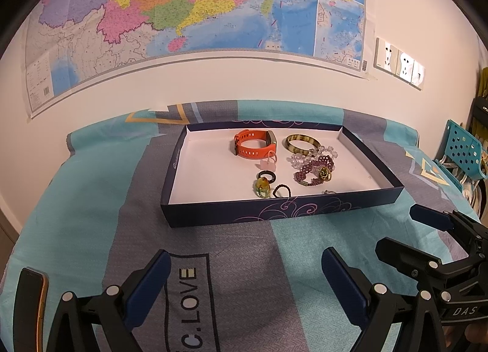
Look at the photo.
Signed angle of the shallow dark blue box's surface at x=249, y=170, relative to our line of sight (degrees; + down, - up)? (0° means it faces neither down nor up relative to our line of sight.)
-53
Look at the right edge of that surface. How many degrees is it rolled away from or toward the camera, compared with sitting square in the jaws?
1° away
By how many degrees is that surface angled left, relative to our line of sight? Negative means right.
-5
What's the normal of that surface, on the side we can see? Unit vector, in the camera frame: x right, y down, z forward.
(0.03, -0.78, -0.63)
